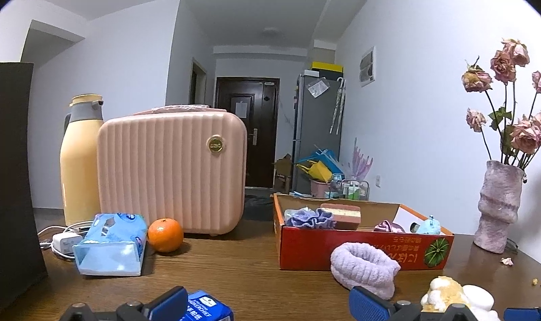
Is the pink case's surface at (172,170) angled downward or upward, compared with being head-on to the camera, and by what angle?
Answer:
7 degrees downward
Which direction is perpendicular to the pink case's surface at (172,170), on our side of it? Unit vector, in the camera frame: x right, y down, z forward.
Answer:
x=0.05, y=0.08, z=-1.00
